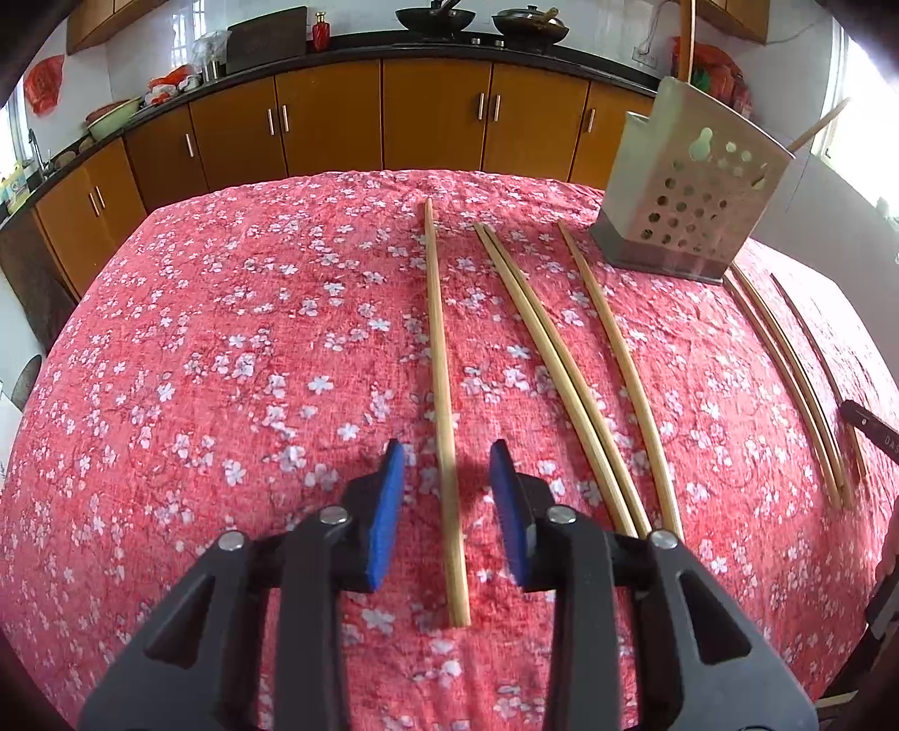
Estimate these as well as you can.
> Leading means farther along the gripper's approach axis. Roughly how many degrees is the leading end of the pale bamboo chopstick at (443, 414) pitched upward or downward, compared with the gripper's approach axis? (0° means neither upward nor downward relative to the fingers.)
38 deg up.
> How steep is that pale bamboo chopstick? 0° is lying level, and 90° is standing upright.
0 deg.
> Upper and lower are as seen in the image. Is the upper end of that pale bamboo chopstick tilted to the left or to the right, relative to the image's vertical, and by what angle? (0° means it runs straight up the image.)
4 deg left.
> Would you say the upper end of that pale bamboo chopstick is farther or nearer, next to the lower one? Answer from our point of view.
Farther.
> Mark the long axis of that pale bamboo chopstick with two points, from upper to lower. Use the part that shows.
(427, 198) and (460, 626)
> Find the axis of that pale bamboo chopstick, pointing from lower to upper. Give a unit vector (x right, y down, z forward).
[-0.08, -0.80, 0.59]
